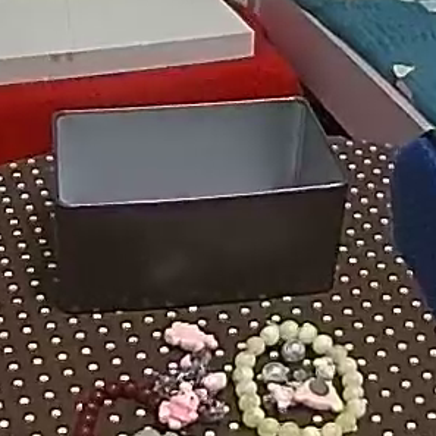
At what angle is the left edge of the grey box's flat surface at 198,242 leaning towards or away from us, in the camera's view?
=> 11 degrees towards us
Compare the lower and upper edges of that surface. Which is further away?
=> The lower edge
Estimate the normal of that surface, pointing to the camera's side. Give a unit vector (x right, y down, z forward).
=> [0.18, 0.57, -0.80]
